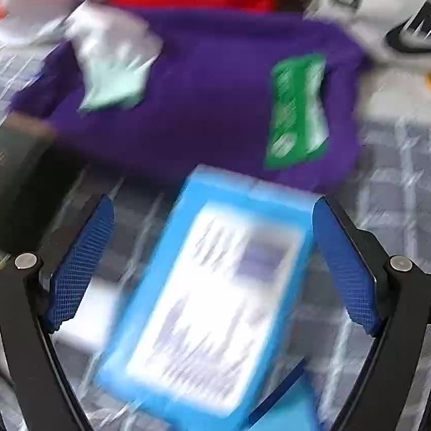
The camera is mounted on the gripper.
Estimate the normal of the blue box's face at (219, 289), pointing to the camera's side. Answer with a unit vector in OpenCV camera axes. [-0.14, -0.33, -0.94]
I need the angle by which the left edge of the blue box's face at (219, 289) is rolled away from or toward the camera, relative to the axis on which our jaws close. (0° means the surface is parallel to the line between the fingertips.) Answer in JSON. {"direction": "away", "degrees": 9}
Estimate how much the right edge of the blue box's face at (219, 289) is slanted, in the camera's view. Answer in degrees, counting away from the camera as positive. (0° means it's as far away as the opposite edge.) -8
